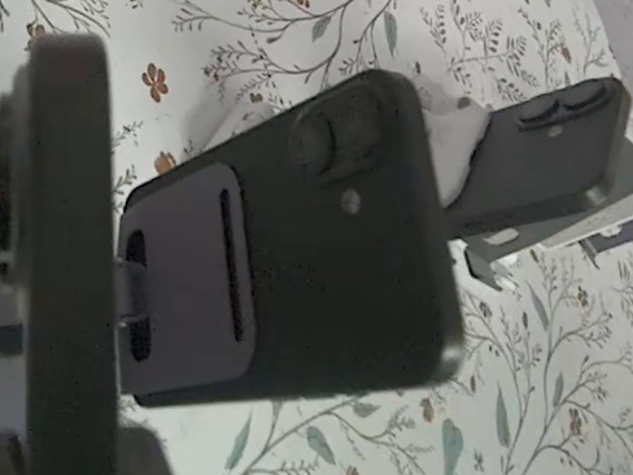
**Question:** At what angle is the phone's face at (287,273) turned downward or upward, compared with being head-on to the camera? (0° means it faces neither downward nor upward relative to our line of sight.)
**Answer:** Upward by 3 degrees.

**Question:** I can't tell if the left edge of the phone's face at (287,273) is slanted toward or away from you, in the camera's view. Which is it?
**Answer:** Away from me.

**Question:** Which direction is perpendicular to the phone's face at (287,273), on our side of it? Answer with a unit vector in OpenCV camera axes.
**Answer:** [-0.75, -0.05, -0.66]

